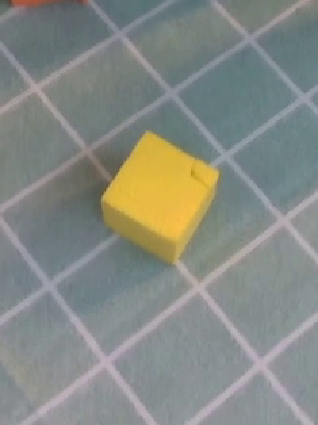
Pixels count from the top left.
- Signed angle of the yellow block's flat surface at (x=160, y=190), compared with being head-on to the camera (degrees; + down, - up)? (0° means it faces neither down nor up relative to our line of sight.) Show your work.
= Normal (right, down, forward): [-0.01, -0.32, -0.95]
Result: -20
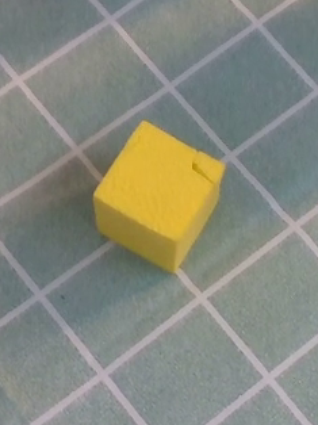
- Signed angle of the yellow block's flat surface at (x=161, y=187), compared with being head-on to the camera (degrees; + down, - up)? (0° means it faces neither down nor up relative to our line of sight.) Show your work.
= Normal (right, down, forward): [-0.01, -0.37, -0.93]
Result: -23
